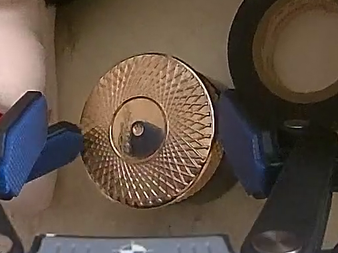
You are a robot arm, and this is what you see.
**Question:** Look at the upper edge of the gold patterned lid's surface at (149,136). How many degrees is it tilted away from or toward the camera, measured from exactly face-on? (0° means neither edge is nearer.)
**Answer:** 0°

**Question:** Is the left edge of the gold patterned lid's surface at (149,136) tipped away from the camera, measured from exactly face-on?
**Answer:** Yes

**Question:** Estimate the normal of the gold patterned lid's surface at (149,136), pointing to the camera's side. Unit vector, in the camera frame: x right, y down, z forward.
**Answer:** x=-0.46, y=-0.01, z=-0.89

